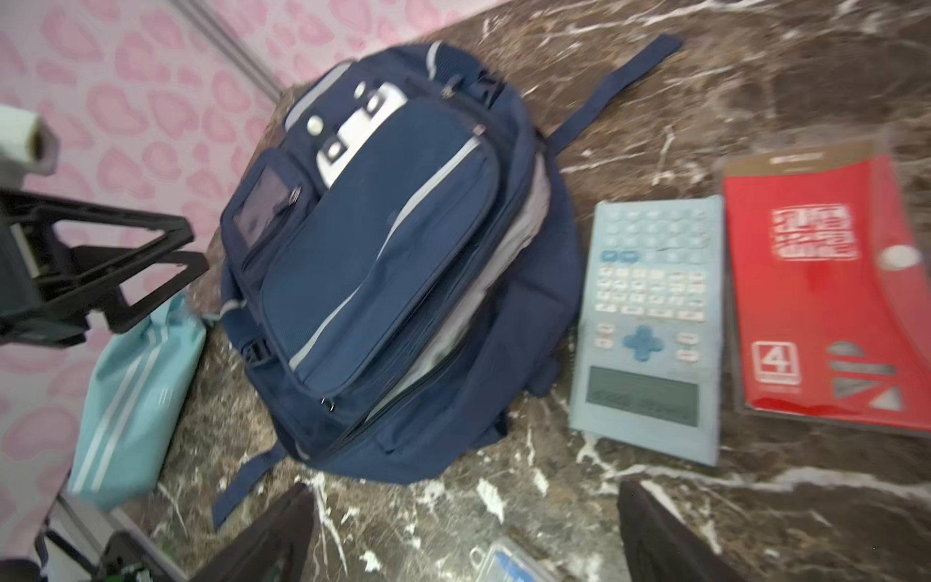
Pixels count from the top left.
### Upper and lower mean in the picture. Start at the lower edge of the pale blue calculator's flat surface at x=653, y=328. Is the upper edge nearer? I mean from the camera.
Nope.

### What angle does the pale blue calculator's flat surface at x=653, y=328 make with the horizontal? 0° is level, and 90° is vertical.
1°.

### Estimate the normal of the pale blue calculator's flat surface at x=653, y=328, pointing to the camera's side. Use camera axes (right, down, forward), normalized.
x=-0.43, y=-0.36, z=-0.83

